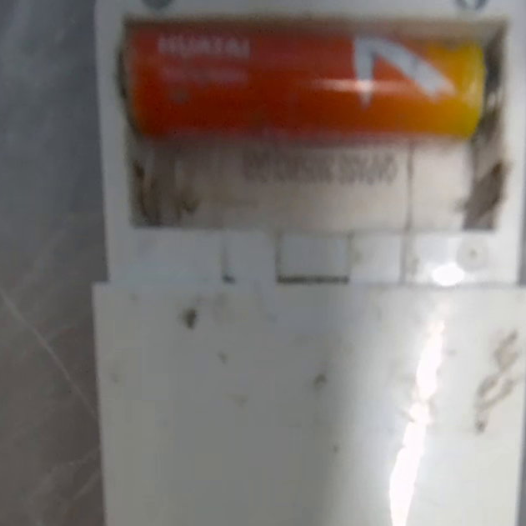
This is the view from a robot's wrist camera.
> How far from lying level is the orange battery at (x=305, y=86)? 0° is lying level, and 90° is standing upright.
21 deg
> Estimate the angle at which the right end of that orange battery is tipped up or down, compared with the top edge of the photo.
Down by 1 deg
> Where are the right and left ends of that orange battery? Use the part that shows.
(x=486, y=91) and (x=123, y=82)
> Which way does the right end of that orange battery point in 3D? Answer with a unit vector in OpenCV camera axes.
(1.00, 0.00, -0.05)
